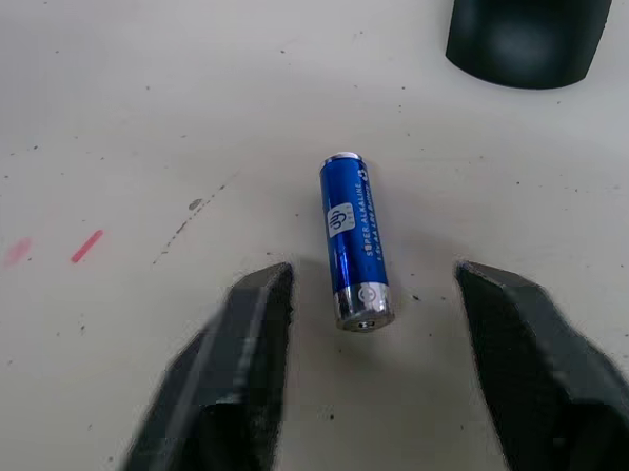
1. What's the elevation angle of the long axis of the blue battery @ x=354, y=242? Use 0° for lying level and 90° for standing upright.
1 deg
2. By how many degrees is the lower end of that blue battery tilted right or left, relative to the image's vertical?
Right by 9 deg
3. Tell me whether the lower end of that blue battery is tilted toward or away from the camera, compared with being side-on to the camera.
Toward
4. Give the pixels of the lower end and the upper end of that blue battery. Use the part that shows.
x=369, y=331 and x=340, y=153
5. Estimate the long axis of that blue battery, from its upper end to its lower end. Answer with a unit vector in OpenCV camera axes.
x=0.09, y=0.85, z=-0.52
